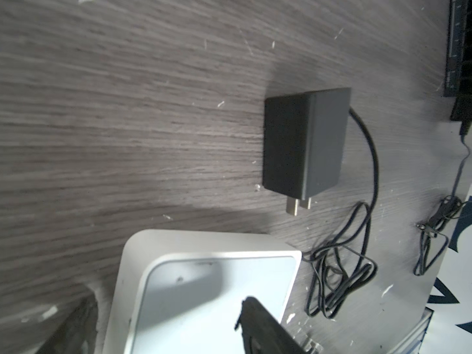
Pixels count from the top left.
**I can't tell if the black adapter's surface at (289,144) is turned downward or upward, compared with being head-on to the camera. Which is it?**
Downward

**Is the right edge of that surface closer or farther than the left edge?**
Closer

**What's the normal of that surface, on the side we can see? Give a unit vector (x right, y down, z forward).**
[-0.72, 0.22, -0.66]

